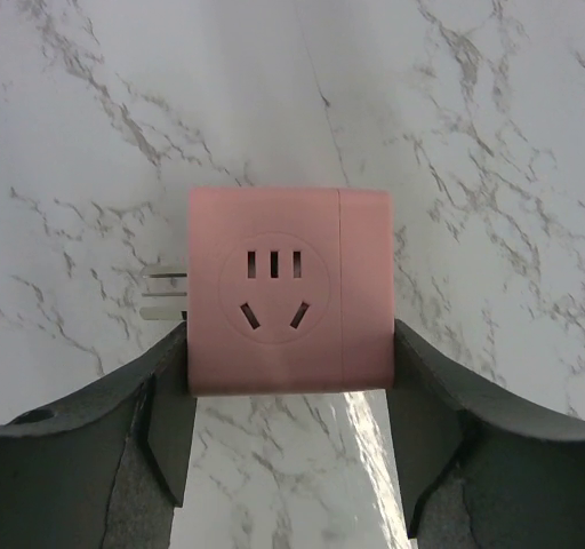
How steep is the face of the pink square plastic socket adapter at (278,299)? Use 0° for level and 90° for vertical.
6 deg

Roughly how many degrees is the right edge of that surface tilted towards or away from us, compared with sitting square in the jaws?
Away by 5 deg

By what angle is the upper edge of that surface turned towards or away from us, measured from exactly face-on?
Away by 1 deg

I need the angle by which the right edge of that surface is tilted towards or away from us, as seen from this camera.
Away by 2 deg

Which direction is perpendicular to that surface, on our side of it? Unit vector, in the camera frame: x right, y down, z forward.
[0.07, -0.08, -0.99]

